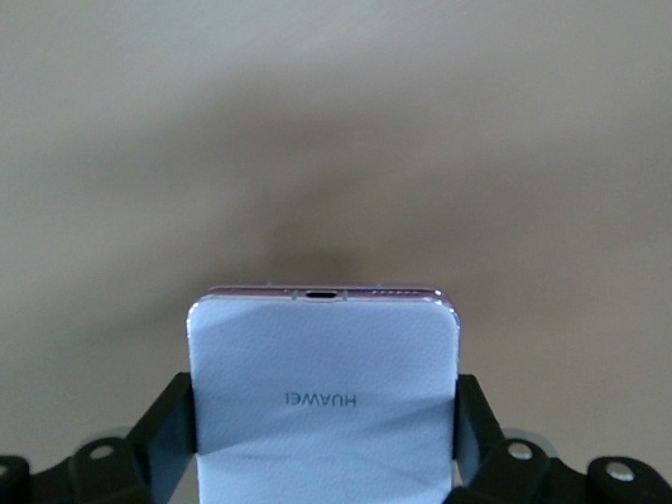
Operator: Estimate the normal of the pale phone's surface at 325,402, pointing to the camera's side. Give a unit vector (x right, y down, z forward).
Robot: [-0.08, 0.22, -0.97]
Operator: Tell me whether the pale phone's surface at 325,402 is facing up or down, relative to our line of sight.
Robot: down
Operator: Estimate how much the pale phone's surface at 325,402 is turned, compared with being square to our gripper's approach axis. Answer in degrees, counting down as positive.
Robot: 2
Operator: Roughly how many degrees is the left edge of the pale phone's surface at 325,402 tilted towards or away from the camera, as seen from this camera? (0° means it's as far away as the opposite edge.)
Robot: away from the camera by 6°
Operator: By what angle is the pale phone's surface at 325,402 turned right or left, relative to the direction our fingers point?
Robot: left by 2°
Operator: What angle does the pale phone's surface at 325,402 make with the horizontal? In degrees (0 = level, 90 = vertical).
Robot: 14°
